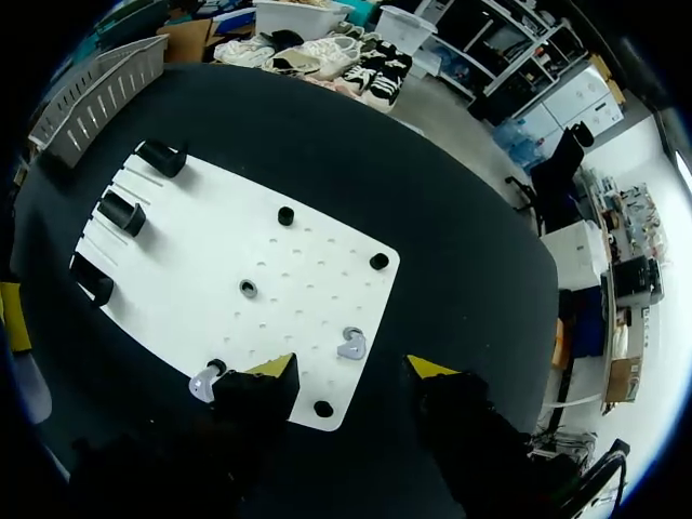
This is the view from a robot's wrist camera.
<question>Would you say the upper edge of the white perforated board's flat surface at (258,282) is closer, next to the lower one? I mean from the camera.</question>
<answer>nope</answer>
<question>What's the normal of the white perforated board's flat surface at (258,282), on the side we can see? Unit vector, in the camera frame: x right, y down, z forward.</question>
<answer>x=0.29, y=-0.26, z=-0.92</answer>
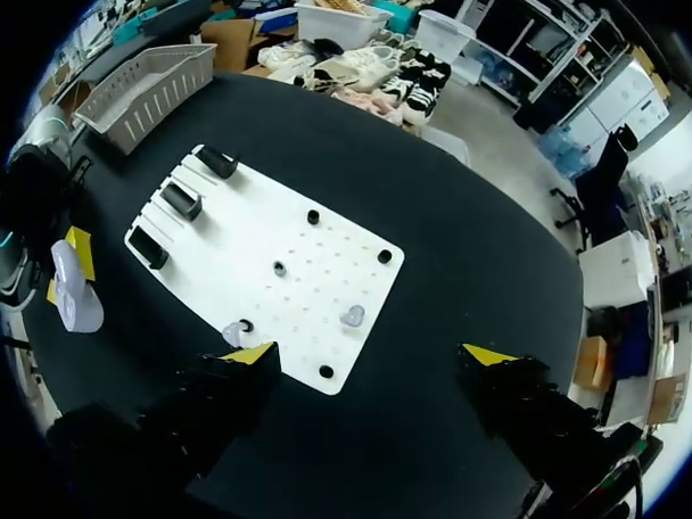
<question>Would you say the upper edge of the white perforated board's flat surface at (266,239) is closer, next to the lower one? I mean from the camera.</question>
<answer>nope</answer>
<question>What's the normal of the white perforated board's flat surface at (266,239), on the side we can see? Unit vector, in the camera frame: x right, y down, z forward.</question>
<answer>x=0.14, y=-0.30, z=-0.94</answer>
